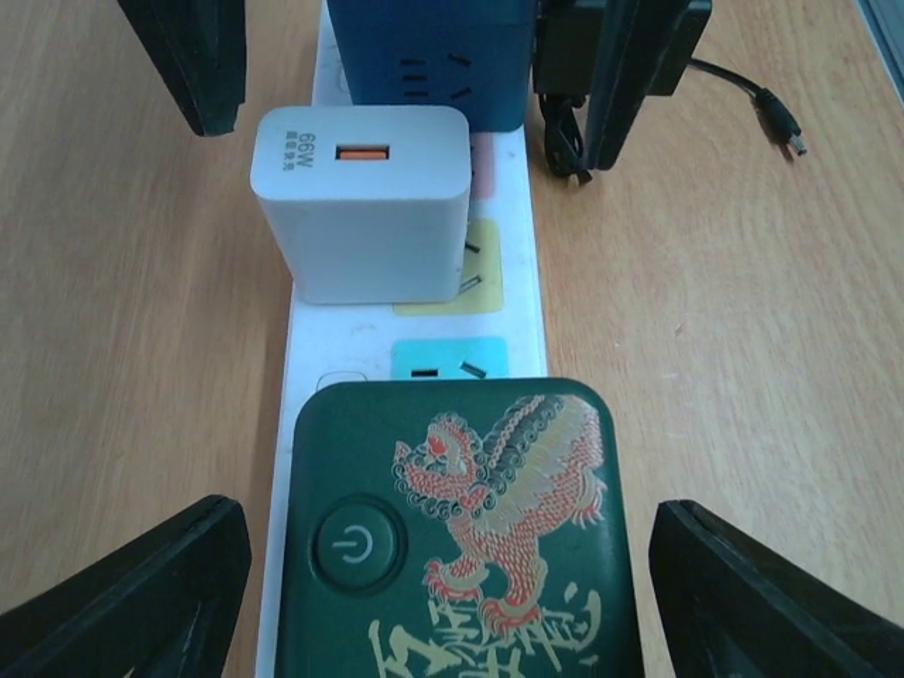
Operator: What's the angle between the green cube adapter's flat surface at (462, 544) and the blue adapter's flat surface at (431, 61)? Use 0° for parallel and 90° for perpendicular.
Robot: 89°
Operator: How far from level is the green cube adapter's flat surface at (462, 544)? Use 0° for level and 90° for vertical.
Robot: 0°
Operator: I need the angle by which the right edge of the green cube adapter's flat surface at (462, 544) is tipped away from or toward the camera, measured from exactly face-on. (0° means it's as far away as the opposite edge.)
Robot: 0°
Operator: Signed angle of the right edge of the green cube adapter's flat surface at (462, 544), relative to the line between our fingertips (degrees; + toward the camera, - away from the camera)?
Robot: 1
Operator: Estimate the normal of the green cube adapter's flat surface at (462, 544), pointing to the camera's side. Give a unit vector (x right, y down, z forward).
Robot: [-0.03, -0.39, -0.92]
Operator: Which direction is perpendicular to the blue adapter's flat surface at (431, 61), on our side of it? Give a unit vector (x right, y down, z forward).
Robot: [0.05, 0.93, -0.38]
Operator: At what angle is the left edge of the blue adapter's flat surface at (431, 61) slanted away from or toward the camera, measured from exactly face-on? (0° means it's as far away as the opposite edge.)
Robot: Toward the camera by 2°
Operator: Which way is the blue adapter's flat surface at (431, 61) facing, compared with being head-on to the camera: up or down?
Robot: Down
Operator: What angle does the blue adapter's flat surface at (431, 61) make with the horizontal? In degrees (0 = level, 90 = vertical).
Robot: 89°
